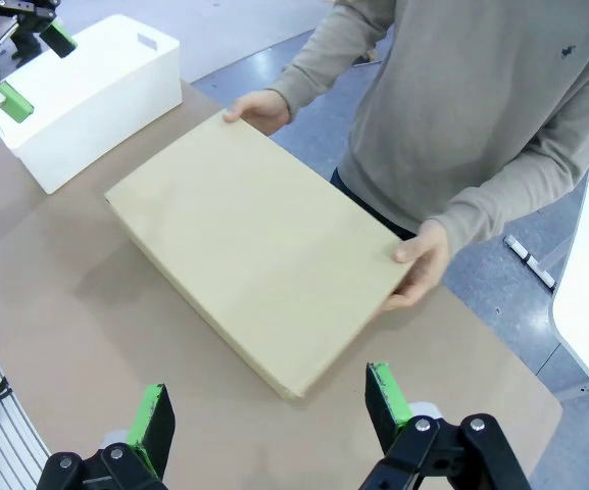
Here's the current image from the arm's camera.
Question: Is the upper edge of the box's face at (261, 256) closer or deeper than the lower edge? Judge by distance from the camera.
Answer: Deeper

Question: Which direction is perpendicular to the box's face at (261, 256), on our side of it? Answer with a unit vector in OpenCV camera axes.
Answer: x=0.08, y=-0.46, z=-0.88

